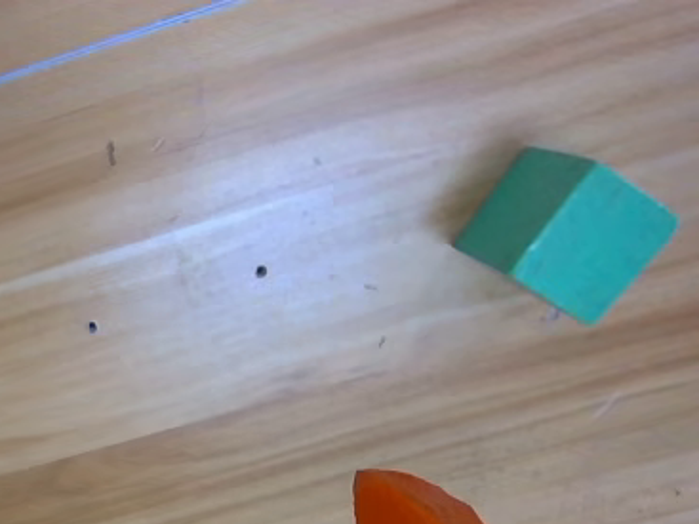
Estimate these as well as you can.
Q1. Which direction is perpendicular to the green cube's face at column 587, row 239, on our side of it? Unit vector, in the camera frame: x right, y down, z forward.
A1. [0.33, 0.25, -0.91]

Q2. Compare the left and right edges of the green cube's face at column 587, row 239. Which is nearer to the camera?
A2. left

